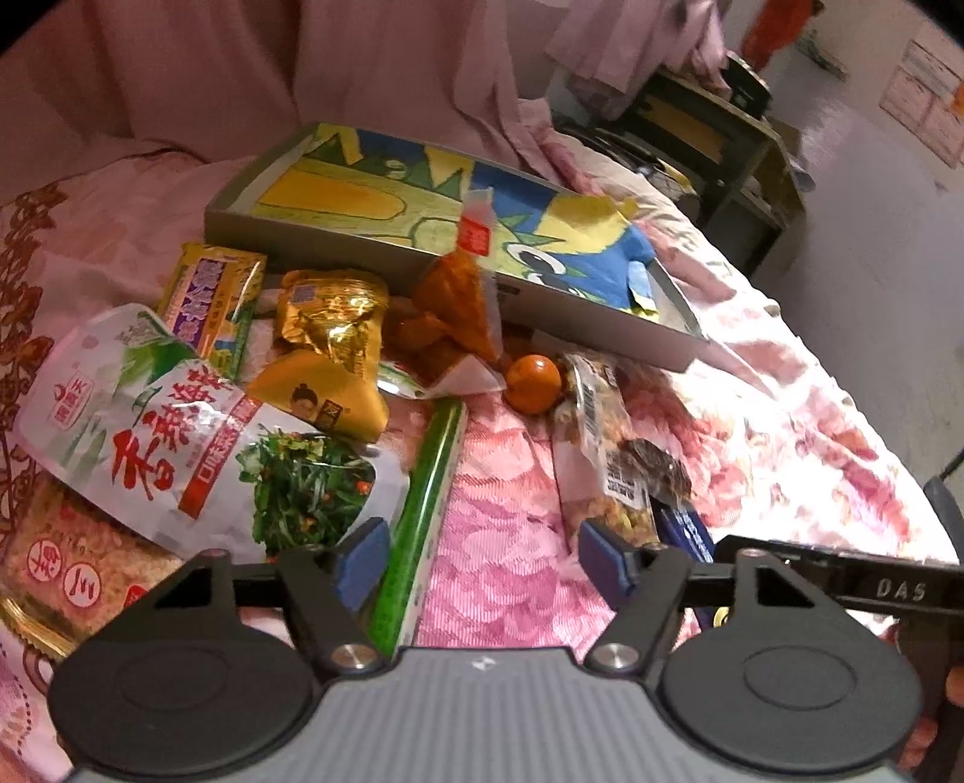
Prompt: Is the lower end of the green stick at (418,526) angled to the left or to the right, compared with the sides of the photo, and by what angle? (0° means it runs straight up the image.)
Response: left by 14°

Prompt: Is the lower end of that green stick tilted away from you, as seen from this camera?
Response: no

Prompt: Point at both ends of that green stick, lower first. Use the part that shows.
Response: (387,655) and (452,397)

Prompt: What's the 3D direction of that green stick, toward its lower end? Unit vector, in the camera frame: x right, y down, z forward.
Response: (-0.13, 0.65, -0.75)

